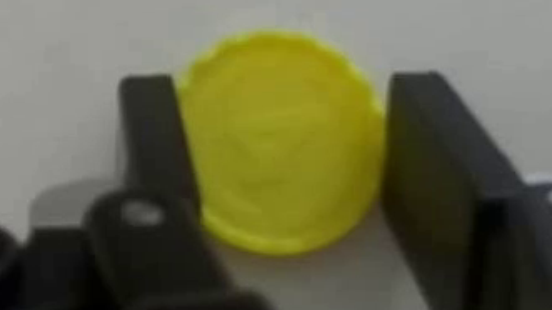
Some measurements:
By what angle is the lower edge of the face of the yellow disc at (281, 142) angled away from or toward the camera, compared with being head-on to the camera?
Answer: toward by 8°
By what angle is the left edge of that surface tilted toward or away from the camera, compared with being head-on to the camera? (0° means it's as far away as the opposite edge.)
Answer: toward by 5°
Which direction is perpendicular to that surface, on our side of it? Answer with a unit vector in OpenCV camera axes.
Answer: [0.09, -0.12, -0.99]
